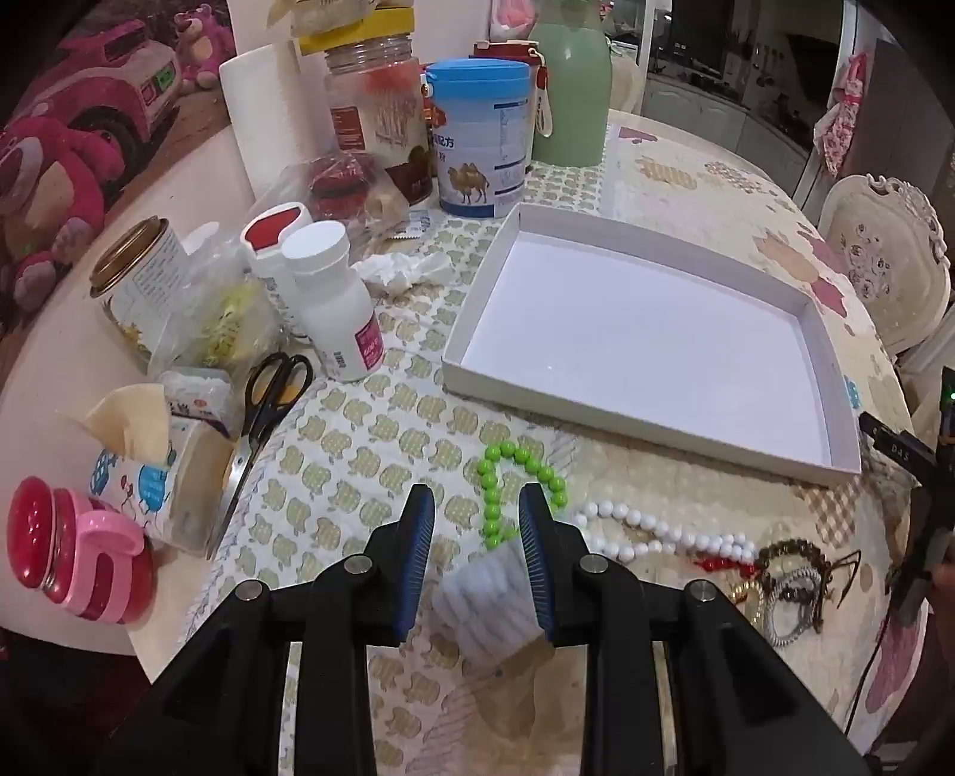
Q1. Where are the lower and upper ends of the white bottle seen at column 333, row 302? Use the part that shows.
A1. column 360, row 379 and column 310, row 224

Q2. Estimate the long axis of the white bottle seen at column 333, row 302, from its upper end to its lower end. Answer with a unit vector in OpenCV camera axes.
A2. x=0.02, y=0.66, z=0.75

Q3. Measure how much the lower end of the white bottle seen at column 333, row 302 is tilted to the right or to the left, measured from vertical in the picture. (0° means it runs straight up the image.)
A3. To the right by 18°.

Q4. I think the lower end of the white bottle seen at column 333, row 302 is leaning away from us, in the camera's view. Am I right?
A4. Yes.

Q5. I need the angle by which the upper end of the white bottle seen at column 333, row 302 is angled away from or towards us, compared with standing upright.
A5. Away from us by 7°.

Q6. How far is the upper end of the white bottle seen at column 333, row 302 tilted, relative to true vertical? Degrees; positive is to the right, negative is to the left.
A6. 5

